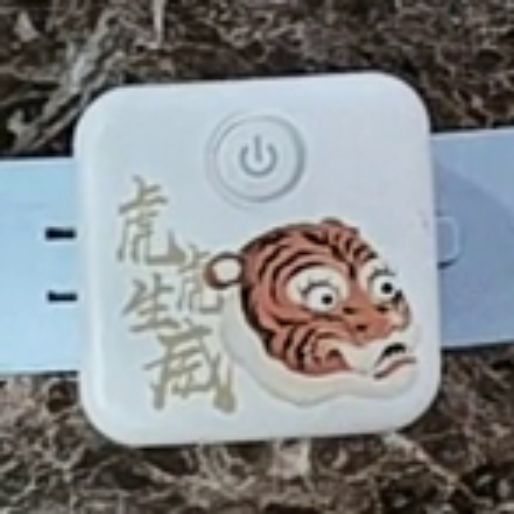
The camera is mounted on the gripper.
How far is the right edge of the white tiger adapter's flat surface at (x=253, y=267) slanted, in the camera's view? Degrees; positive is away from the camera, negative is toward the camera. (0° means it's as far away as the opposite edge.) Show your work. Normal (right, down, forward): x=0.07, y=-0.01, z=-1.00
Result: 4
